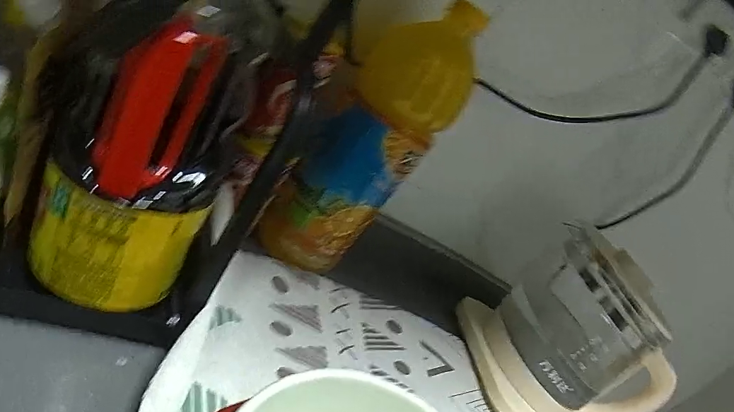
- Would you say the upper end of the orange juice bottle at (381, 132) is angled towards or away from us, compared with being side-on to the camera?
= Towards us
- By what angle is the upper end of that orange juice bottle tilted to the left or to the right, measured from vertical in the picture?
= To the right by 39 degrees
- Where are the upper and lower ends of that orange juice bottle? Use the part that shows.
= (482, 11) and (281, 261)
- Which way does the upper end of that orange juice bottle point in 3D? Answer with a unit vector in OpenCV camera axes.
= (0.61, -0.74, -0.27)
